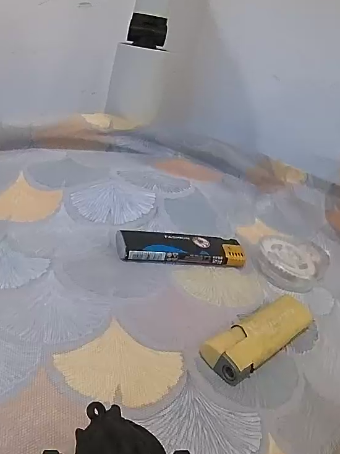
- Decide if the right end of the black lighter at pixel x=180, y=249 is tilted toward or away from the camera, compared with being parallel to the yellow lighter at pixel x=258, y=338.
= Toward the camera
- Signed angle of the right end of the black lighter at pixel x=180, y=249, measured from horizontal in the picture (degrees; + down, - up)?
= 5
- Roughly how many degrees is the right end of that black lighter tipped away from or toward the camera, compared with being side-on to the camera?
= 22 deg away from the camera
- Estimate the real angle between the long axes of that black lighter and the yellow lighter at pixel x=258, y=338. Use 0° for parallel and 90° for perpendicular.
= 30 deg
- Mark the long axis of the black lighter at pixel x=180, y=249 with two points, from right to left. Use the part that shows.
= x=245, y=255 and x=114, y=245
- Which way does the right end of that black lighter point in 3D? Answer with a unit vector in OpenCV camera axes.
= x=0.94, y=0.08, z=0.34
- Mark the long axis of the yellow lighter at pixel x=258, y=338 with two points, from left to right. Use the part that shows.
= x=209, y=372 and x=305, y=303
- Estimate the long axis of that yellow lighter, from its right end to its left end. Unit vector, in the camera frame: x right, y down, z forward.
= x=-0.69, y=0.21, z=-0.70
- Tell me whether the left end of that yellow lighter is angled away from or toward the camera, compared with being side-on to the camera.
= Toward the camera
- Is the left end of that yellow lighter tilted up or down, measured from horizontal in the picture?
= Down
